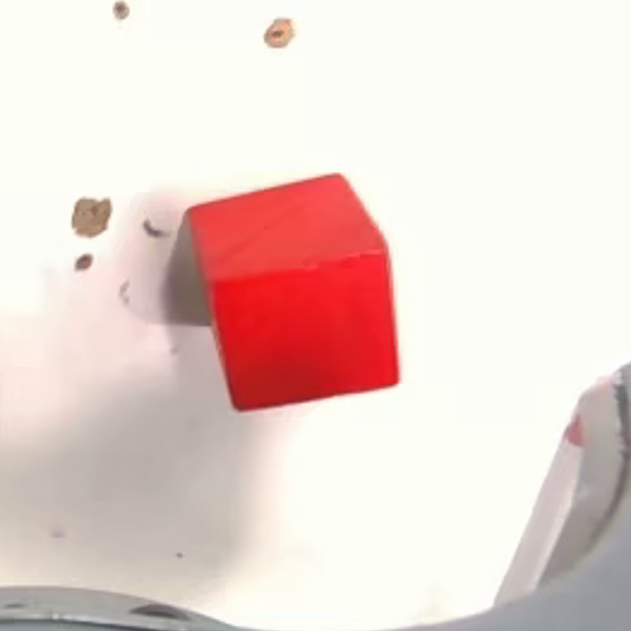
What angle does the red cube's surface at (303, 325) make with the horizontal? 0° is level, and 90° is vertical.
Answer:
3 degrees
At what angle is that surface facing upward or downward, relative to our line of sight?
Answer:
30 degrees down
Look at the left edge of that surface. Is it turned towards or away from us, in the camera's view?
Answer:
Towards
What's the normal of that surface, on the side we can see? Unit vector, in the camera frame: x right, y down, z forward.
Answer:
[0.22, 0.49, -0.84]
